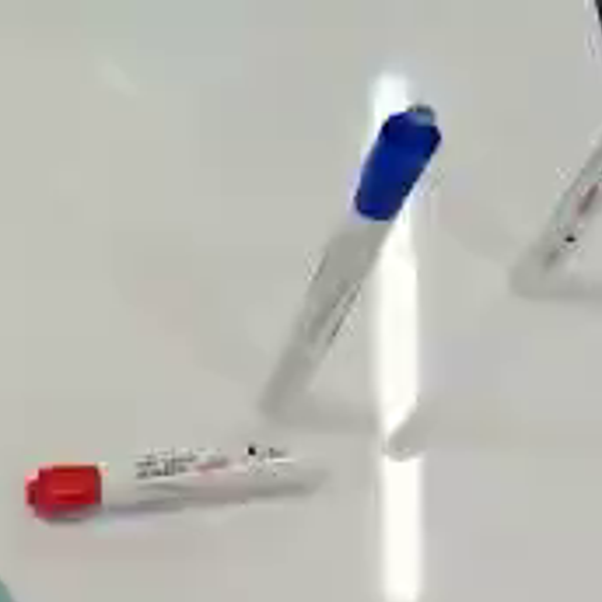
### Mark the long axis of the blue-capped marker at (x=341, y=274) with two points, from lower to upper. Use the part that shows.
(x=272, y=417) and (x=422, y=105)

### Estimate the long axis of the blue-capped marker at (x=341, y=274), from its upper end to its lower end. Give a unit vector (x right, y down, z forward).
[-0.28, 0.69, 0.67]

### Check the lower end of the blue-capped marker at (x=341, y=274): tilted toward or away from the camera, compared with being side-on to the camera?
away

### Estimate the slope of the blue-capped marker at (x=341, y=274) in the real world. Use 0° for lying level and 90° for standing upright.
89 deg

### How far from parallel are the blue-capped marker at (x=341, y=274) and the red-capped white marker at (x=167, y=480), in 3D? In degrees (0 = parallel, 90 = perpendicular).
89 deg

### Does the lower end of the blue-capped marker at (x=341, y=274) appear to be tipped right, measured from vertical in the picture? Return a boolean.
false

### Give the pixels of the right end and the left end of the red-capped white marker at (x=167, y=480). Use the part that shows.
(x=321, y=462) and (x=26, y=496)

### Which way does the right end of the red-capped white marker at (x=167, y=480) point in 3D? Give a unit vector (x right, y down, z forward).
[0.92, 0.00, 0.40]

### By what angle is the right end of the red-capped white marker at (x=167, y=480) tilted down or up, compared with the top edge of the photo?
7 deg up

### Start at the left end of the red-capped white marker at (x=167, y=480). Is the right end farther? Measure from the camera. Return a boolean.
true

